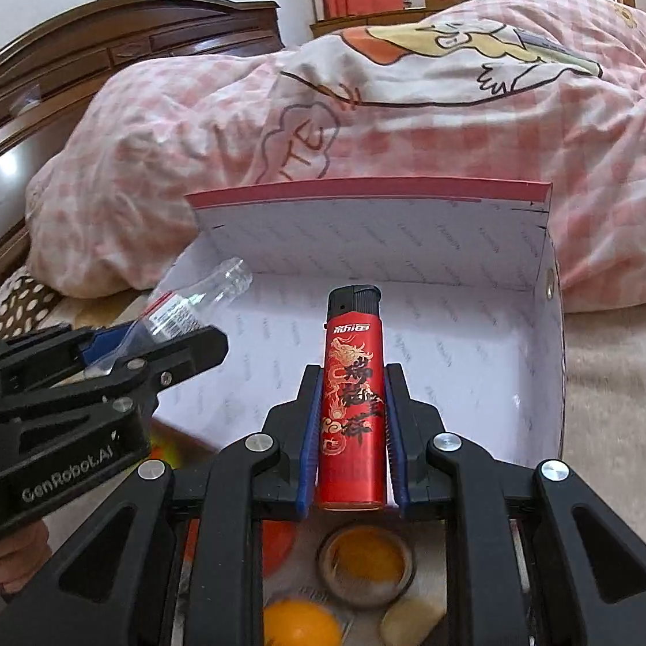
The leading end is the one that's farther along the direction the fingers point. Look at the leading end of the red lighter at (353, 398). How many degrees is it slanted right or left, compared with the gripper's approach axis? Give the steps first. Ends: upper (353, 284); lower (354, 510)
Axis, lower to upper (right, down, forward): (0.06, -0.79, 0.62)
Fingers: (0.08, -0.36, 0.93)
Result: 0°
